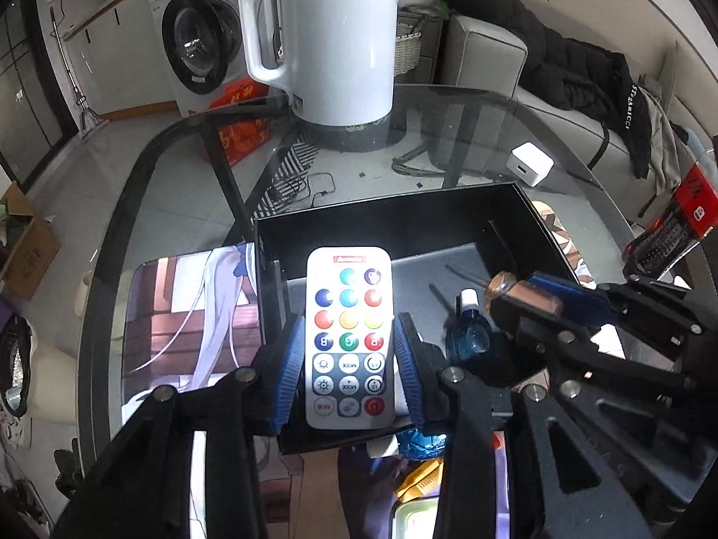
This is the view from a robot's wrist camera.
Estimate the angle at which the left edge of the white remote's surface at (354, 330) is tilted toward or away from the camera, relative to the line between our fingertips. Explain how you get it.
Normal (right, down, forward): (0.03, -0.33, -0.94)
Line between the fingertips: (1.00, 0.00, 0.04)
Result: away by 1°
